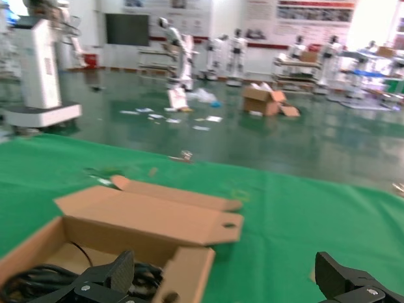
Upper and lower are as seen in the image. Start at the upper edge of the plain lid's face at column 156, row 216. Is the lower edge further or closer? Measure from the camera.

Closer.

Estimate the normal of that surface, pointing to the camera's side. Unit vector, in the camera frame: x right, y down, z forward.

(0.14, -0.99, -0.09)

